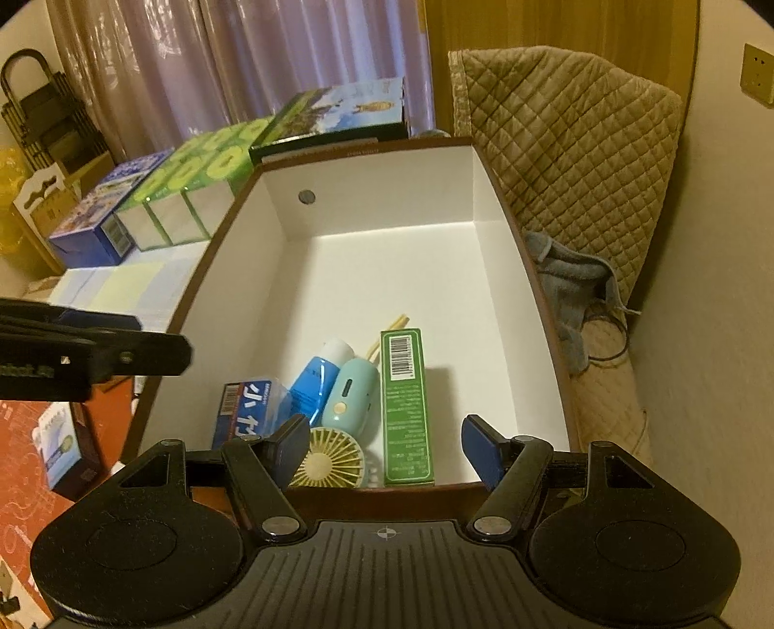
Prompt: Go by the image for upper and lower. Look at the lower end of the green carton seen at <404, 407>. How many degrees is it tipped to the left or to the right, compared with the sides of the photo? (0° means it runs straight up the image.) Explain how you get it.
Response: Ends: lower <407, 485>; upper <400, 328>
Result: Right by 2 degrees

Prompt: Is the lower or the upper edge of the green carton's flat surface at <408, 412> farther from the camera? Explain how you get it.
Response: Normal (right, down, forward): [-0.13, -0.66, -0.74]
Result: Upper

